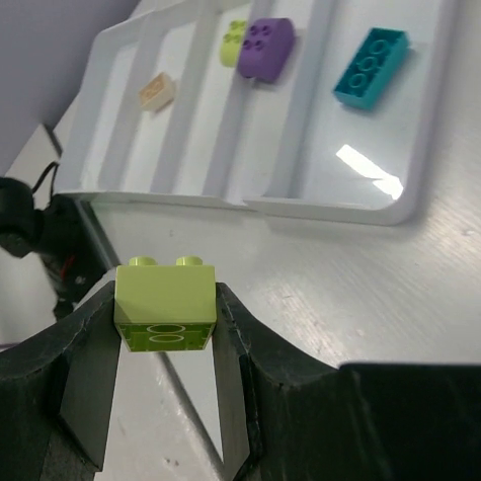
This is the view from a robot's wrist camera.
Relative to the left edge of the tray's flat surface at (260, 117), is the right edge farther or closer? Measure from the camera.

Closer

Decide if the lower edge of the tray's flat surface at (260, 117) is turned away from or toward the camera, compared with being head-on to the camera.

Toward

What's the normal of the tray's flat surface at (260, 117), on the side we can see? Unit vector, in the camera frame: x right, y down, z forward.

[-0.52, -0.24, -0.82]

